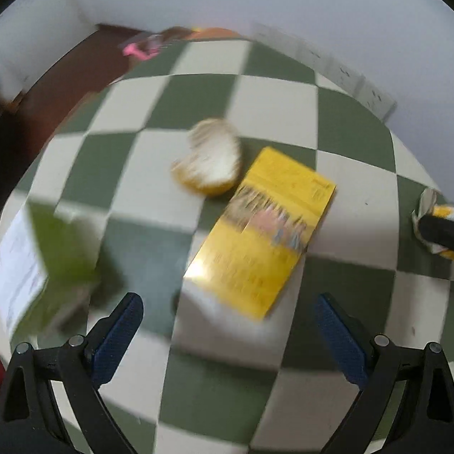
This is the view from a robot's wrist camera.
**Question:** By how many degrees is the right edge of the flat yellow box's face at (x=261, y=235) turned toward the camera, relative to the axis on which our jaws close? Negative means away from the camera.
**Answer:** 6

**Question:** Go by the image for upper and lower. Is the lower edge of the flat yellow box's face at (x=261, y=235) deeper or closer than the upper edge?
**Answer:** closer

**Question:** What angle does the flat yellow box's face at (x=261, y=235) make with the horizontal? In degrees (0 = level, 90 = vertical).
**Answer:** 1 degree

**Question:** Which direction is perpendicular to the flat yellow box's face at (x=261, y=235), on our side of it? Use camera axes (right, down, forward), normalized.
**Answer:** [-0.10, -0.20, -0.97]

